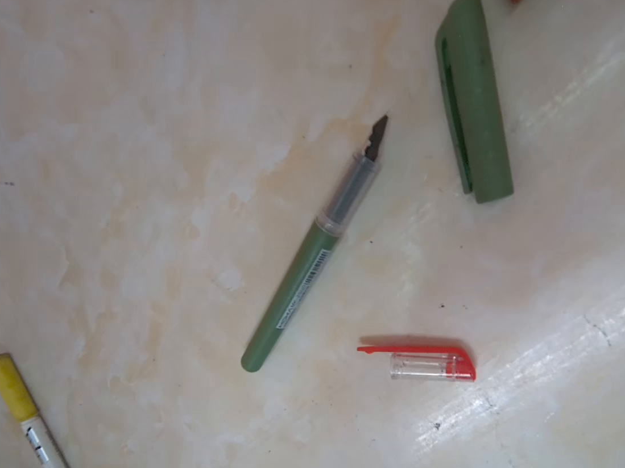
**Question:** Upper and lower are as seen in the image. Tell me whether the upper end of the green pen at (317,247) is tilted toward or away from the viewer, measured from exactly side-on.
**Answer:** toward

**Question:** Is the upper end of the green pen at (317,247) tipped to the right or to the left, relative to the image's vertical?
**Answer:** right

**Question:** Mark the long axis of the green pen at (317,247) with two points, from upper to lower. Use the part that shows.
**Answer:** (391,119) and (246,370)

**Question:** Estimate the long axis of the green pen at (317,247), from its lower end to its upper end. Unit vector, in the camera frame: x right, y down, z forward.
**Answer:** x=0.49, y=-0.79, z=-0.36

